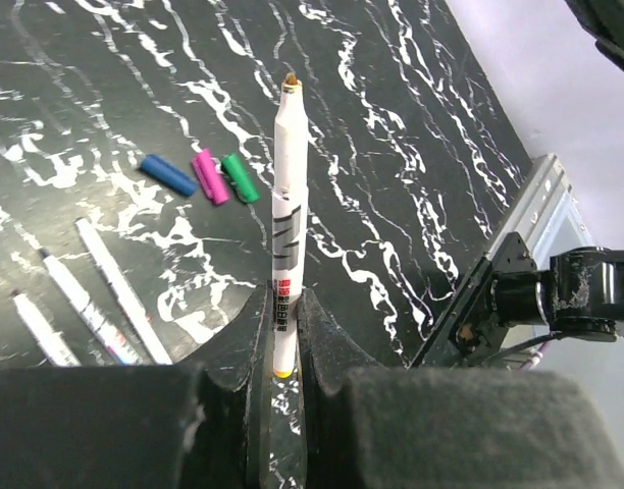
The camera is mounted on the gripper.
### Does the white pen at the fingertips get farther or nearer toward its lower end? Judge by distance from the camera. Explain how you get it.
Ends: lower <284, 377>; upper <294, 73>
Axis, upper to lower (right, down, forward): [-0.06, 0.81, 0.59]
Result: farther

